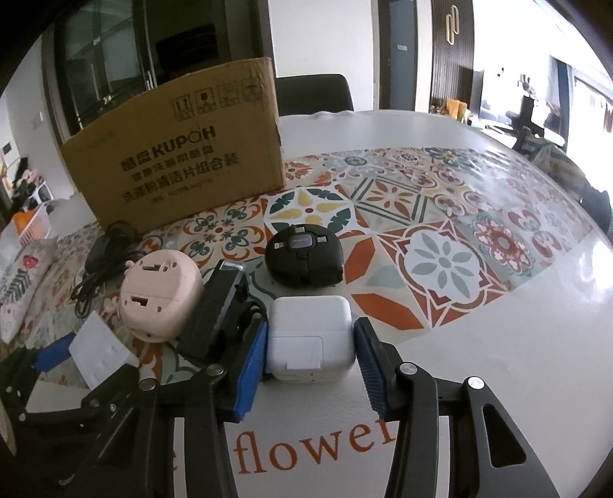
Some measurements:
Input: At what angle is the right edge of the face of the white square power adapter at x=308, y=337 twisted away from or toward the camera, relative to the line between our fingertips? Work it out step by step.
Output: Normal (right, down, forward): [-0.02, -0.68, -0.73]
Line between the fingertips: [1.00, 0.00, -0.01]
Result: 1° toward
